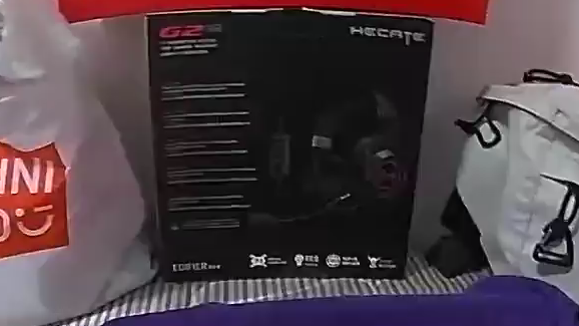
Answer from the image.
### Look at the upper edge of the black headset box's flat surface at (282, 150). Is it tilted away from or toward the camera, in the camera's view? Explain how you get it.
Normal (right, down, forward): (0.09, 0.28, -0.96)
Result: toward

